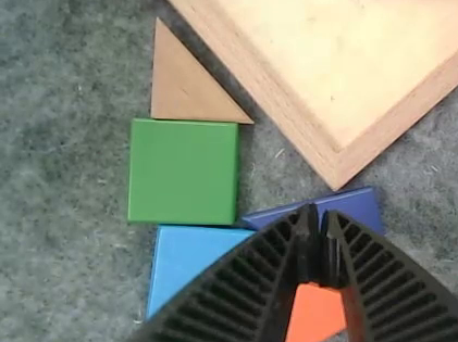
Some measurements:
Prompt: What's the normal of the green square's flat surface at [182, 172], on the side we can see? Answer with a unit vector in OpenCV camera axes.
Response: x=-0.10, y=0.00, z=-0.99

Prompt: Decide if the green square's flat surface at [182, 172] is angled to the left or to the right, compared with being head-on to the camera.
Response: left

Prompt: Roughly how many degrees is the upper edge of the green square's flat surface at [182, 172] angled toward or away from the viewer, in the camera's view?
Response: 0°

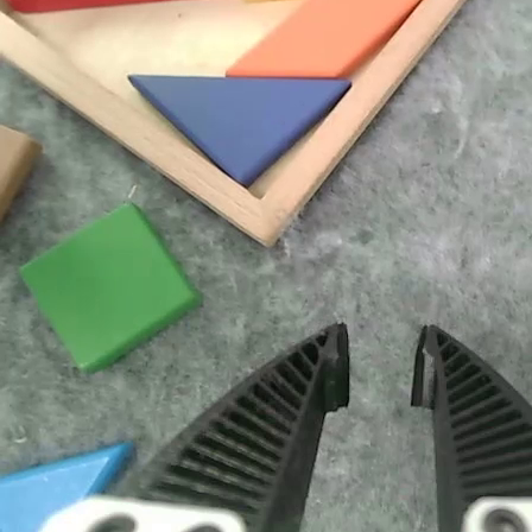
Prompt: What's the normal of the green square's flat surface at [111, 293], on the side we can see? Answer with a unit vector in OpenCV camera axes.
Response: x=-0.12, y=-0.16, z=-0.98

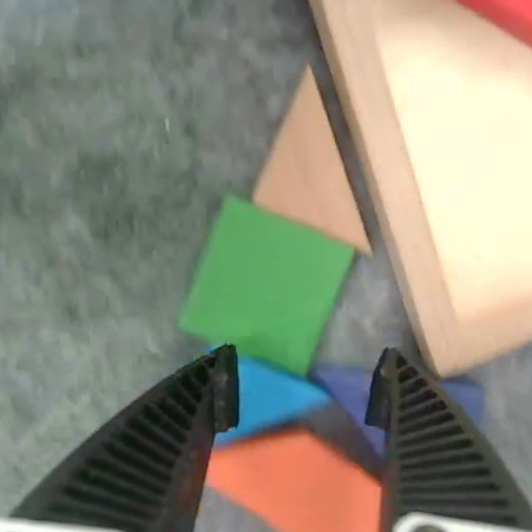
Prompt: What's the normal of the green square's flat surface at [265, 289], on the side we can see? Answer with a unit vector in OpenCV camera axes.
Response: x=0.16, y=0.15, z=-0.97

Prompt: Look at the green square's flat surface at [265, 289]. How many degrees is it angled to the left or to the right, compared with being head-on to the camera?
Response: 10° right

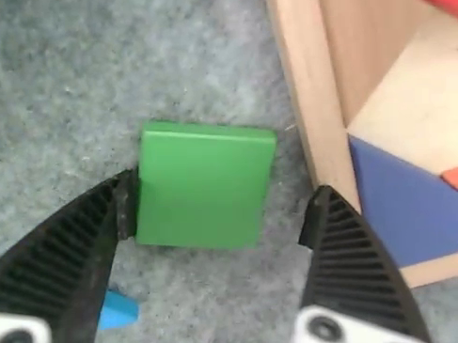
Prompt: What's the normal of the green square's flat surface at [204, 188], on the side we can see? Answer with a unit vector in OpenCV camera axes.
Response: x=0.17, y=0.47, z=-0.86

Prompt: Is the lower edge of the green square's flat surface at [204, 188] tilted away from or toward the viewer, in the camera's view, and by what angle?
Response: 31° away

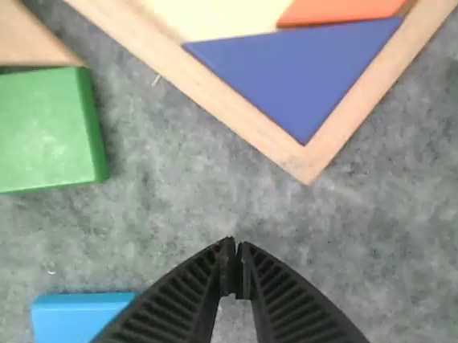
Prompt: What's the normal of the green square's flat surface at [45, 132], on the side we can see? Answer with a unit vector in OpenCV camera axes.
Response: x=-0.03, y=0.12, z=-0.99

